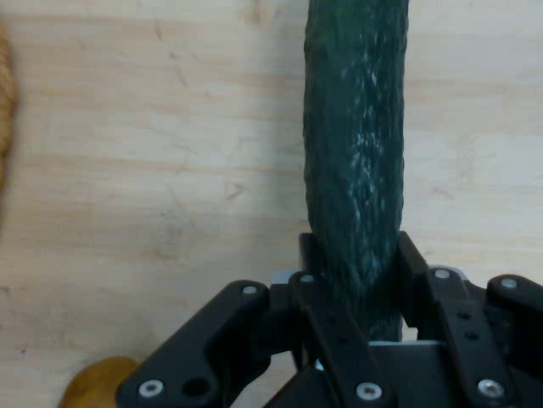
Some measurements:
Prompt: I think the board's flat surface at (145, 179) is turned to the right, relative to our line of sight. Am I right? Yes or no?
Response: No.

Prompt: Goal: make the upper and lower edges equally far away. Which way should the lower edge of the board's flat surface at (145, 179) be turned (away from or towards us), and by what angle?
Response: Turn it away from us by 10 deg.

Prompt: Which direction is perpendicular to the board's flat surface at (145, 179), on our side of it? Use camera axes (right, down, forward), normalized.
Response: [-0.08, -0.11, -0.99]

